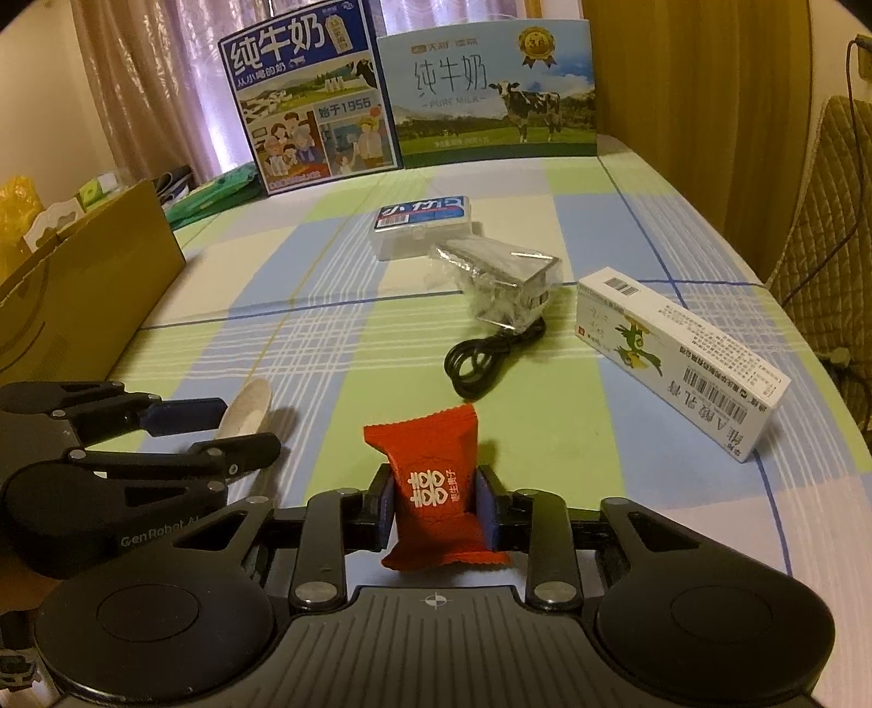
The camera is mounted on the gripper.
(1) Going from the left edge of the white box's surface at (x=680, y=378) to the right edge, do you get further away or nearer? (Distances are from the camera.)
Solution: nearer
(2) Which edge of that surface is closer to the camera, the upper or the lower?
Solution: upper
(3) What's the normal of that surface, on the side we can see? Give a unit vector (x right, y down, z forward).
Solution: x=-0.86, y=0.40, z=-0.31
